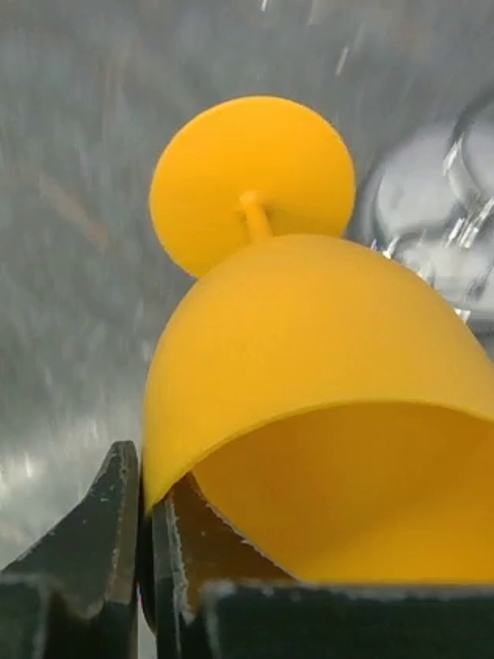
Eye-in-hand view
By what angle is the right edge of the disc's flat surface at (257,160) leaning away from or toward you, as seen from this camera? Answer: 7° away from me
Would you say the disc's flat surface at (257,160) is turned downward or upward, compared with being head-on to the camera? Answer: downward
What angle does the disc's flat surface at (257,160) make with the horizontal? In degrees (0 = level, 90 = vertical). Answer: 47°
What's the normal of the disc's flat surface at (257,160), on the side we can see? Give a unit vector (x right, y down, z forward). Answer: x=0.10, y=0.47, z=-0.88
